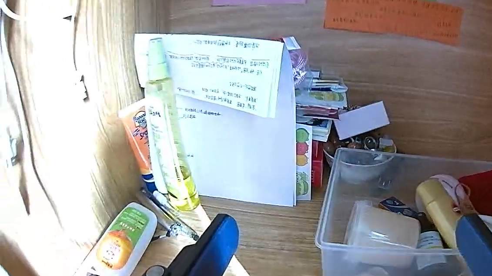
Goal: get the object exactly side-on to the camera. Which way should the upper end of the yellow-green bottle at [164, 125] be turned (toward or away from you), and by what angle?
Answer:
turn it away from me by 22°
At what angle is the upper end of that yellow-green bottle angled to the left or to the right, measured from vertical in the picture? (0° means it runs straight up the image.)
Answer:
to the left by 10°
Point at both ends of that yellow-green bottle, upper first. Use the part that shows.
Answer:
[155, 38] and [186, 211]
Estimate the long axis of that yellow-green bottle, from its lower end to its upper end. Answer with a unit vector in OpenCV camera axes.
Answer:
(-0.08, -0.90, -0.42)
